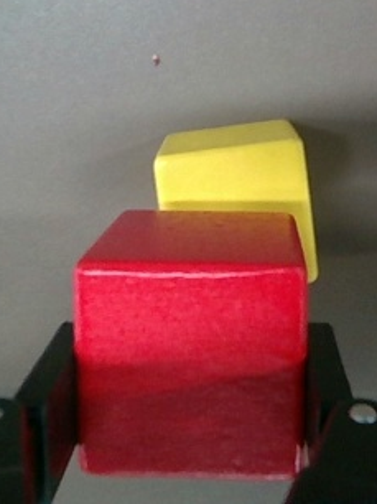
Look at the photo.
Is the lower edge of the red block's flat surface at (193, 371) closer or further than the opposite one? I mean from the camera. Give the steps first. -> Normal (right, down, forward): (-0.11, 0.25, -0.96)
Result: further
